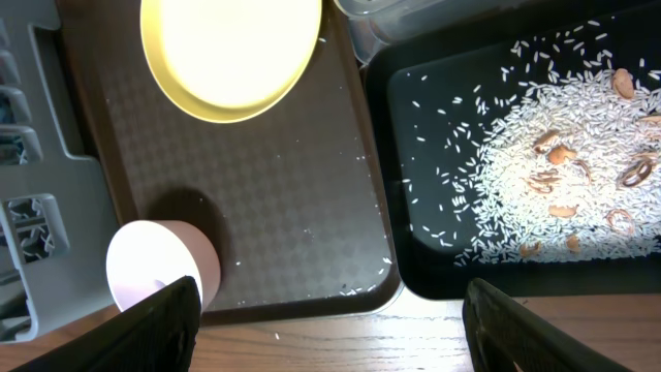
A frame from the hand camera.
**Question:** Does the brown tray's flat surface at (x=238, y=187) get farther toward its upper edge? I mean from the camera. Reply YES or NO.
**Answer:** NO

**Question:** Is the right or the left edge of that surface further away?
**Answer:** left

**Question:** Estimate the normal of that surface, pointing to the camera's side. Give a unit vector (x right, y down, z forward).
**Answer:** [-0.32, 0.14, -0.94]

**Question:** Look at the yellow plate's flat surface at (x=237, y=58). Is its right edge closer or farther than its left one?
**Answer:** closer

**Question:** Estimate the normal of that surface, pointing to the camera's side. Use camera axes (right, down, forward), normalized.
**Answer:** [-0.31, 0.14, -0.94]

